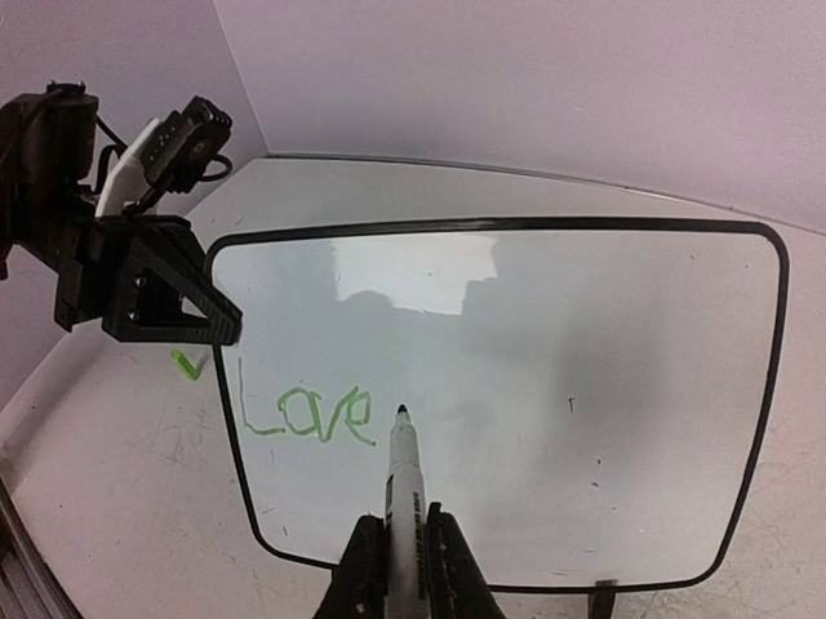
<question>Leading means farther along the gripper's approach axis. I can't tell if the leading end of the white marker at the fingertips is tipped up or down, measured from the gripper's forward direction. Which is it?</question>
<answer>down</answer>
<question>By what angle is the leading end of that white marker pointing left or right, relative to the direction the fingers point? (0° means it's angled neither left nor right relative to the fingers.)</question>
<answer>left by 1 deg</answer>
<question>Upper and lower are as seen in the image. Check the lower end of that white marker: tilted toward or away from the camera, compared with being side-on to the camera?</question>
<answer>toward</answer>
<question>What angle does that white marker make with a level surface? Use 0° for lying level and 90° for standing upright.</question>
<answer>31 deg</answer>
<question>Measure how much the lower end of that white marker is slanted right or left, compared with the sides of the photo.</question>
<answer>right by 2 deg</answer>
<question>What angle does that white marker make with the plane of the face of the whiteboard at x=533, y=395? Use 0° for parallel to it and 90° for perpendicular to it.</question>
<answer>75 deg</answer>
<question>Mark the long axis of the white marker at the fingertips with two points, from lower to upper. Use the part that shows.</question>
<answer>x=408, y=618 and x=402, y=405</answer>
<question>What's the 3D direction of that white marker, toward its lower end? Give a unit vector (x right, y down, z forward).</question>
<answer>[0.04, 0.23, -0.97]</answer>
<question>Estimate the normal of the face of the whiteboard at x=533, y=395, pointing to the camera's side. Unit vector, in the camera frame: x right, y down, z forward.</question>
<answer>[-0.23, 0.21, -0.95]</answer>
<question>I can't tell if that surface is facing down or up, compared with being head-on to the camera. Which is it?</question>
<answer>down</answer>
